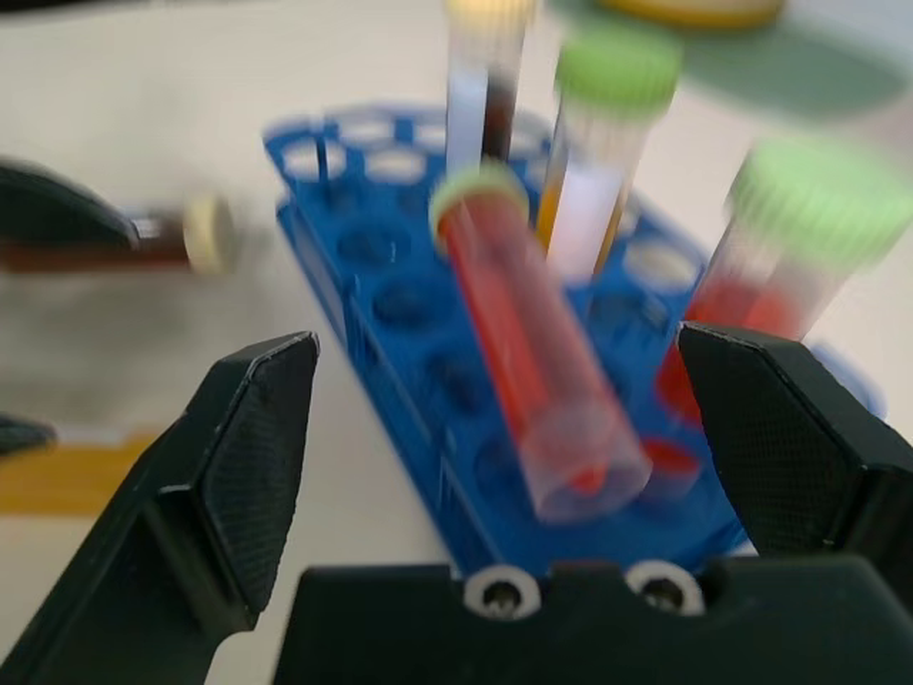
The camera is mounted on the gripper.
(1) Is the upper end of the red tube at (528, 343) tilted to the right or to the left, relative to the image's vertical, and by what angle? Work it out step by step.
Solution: Ends: upper (459, 177); lower (598, 515)
Result: Left by 22°
